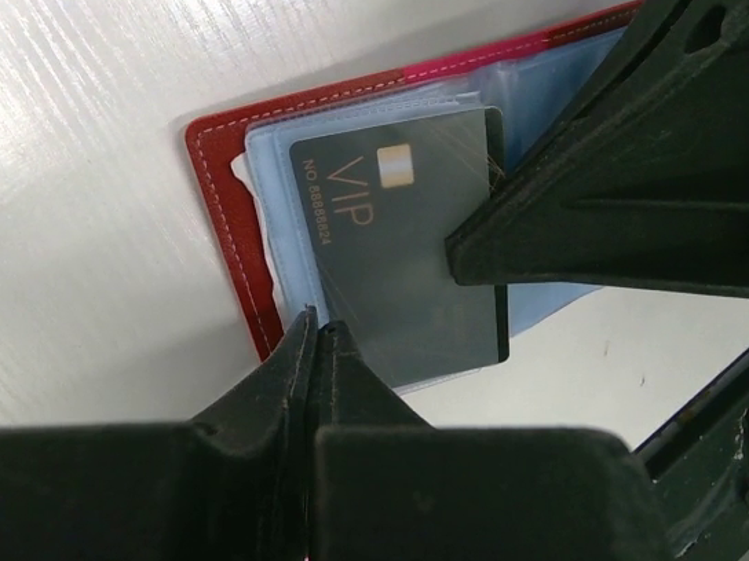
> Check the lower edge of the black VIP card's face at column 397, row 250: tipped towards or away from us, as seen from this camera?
away
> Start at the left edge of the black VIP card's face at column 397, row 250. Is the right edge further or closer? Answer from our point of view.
further
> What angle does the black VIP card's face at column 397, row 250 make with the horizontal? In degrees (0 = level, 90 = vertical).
13 degrees
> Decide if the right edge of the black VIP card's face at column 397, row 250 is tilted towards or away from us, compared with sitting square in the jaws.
away
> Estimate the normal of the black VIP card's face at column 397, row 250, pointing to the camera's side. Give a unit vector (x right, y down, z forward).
x=0.27, y=0.38, z=-0.88
